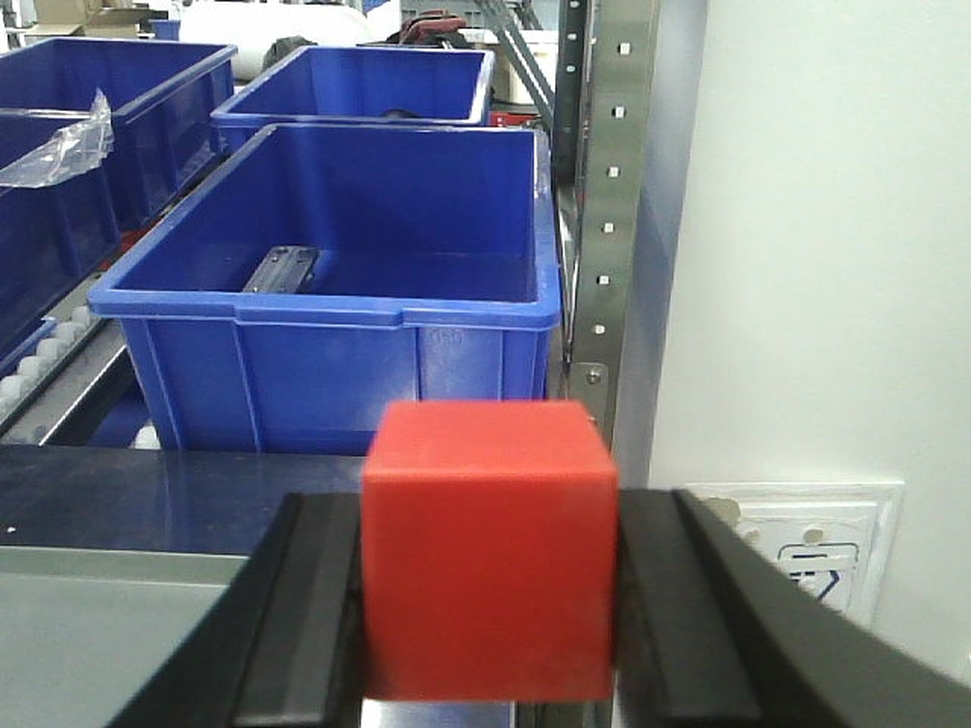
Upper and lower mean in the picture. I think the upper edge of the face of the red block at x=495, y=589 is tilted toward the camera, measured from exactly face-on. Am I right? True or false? True
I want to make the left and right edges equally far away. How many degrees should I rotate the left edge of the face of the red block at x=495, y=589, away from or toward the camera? Turn it 13 degrees away from the camera
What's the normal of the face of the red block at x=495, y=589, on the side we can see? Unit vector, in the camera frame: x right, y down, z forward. x=0.17, y=0.39, z=-0.91
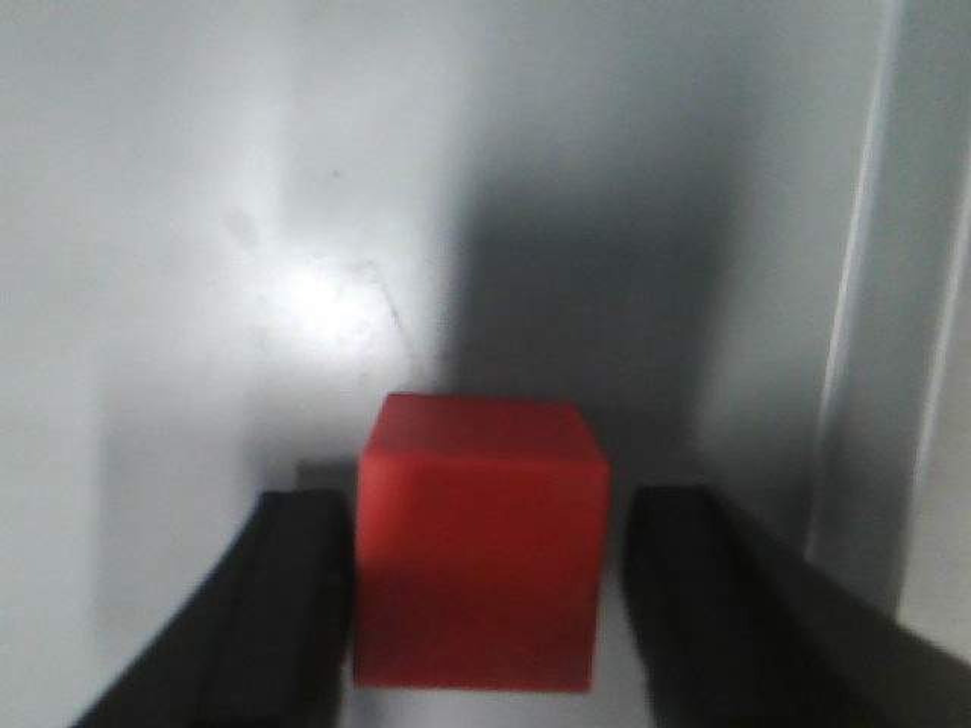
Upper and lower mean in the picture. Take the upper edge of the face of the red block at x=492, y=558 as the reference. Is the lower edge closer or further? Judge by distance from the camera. Further
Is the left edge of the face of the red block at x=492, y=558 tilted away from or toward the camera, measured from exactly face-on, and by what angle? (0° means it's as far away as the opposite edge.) 1 degree toward the camera
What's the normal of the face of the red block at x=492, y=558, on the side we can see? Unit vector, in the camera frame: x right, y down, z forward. x=0.01, y=0.15, z=-0.99
